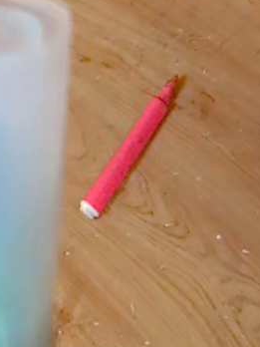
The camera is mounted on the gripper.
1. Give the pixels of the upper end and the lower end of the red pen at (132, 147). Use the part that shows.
(178, 77) and (86, 216)
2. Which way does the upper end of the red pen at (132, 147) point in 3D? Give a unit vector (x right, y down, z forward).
[0.55, -0.78, 0.30]
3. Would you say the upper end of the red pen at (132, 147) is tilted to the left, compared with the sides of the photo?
Nope.
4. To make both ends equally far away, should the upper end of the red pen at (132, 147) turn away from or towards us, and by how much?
Turn it 20 degrees towards us.
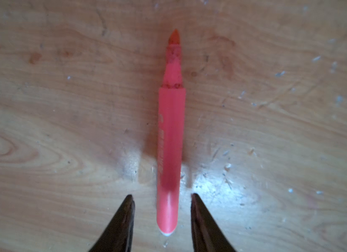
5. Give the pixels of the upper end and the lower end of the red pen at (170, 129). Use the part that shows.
(174, 29) and (166, 235)
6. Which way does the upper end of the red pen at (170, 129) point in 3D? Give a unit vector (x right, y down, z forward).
[0.05, -0.97, -0.24]
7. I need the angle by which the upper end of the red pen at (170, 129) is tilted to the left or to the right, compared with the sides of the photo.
2 degrees right.
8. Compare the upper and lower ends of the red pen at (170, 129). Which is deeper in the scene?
Lower.
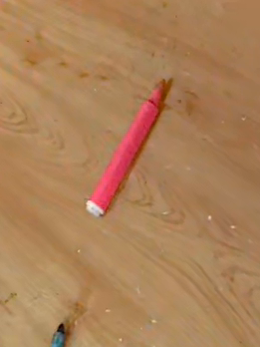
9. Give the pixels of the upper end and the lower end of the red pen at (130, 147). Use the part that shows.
(167, 80) and (93, 214)
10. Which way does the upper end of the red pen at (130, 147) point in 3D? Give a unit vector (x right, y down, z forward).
[0.49, -0.82, 0.29]
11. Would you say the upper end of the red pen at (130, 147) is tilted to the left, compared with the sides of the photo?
Nope.
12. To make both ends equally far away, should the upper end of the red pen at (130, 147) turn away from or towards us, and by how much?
Turn it 19 degrees towards us.
